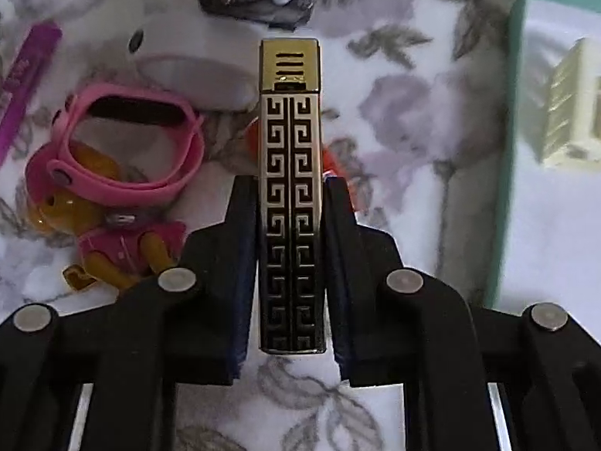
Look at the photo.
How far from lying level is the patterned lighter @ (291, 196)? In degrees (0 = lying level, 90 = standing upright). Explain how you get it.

Ends: upper (292, 38); lower (290, 354)
Axis, lower to upper (right, down, forward): x=0.00, y=-0.99, z=0.10
Up: x=-0.04, y=-0.15, z=-0.99
Result: 3 deg

